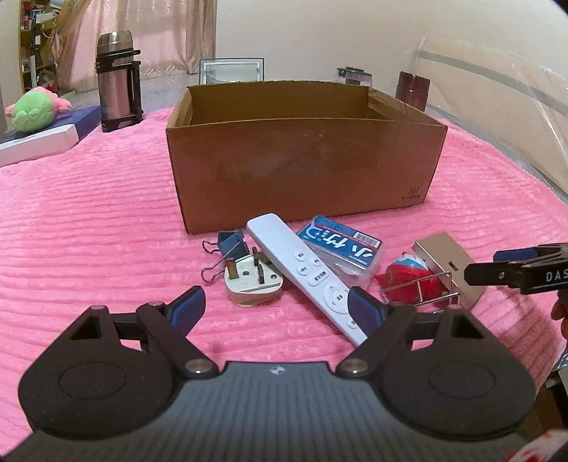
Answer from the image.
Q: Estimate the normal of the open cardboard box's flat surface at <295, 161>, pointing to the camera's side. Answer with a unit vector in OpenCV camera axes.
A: x=0.25, y=0.65, z=-0.72
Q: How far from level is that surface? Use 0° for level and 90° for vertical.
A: 88°.
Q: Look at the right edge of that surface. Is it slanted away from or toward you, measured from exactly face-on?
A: Away.
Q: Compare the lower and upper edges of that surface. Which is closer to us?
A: Upper.
